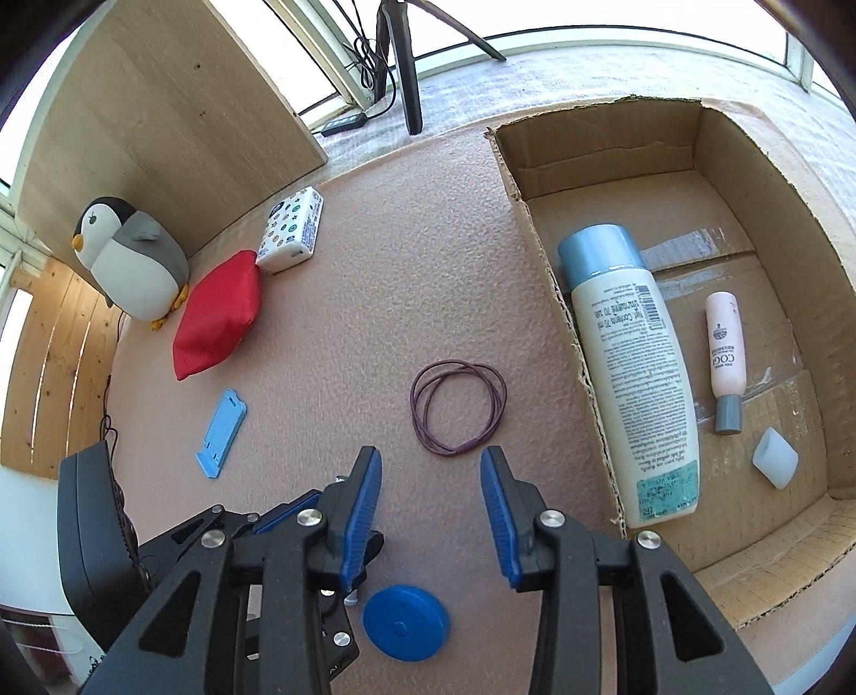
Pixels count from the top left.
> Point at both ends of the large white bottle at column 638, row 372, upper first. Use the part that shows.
column 586, row 227 and column 661, row 524
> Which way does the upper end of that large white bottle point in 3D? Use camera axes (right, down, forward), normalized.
x=-0.13, y=-0.93, z=0.34
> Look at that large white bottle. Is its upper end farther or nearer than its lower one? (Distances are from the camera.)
farther
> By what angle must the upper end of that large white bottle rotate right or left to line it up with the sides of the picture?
turn it 14 degrees right
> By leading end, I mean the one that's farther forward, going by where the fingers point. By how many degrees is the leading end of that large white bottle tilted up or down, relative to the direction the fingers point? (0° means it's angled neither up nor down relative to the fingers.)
60 degrees up
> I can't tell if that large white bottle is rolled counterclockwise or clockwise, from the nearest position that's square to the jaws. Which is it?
counterclockwise
